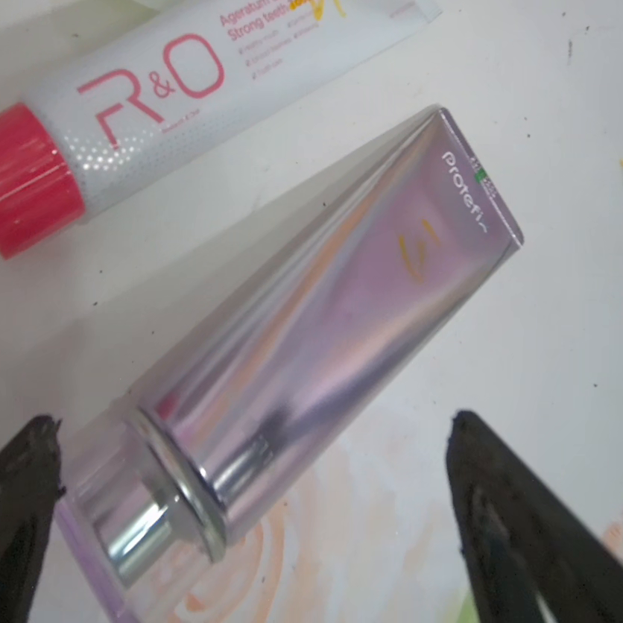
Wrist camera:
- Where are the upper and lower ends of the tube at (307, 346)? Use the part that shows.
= (494, 154) and (84, 573)
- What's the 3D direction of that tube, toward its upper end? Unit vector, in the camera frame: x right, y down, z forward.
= x=0.70, y=-0.63, z=0.34
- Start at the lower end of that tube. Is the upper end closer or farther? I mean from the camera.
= Farther.
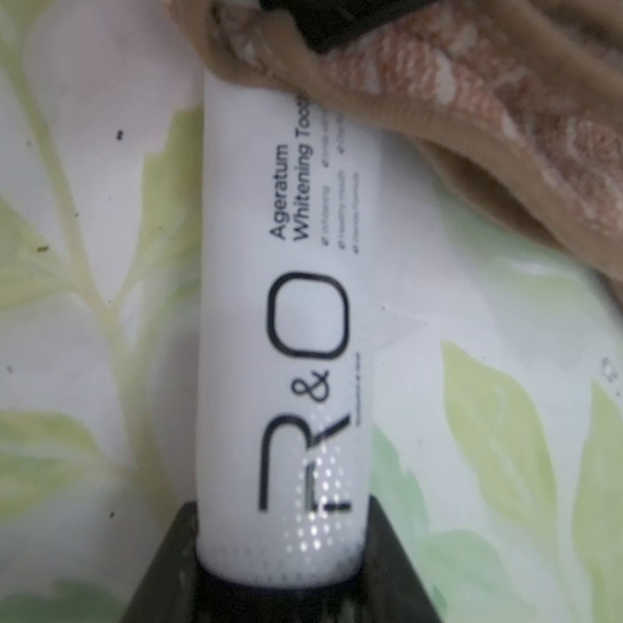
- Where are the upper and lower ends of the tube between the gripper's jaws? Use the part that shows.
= (311, 79) and (292, 589)
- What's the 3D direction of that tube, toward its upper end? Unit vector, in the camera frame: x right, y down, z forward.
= x=0.04, y=-0.99, z=0.17
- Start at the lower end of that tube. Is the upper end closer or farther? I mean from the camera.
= Farther.
